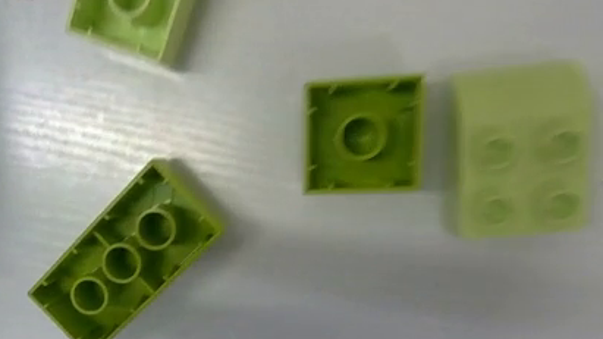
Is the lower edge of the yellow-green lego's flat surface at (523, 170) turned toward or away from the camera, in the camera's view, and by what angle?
Away from the camera by 4 degrees

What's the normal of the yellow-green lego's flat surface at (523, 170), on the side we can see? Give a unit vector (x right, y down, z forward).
[-0.01, 0.05, -1.00]

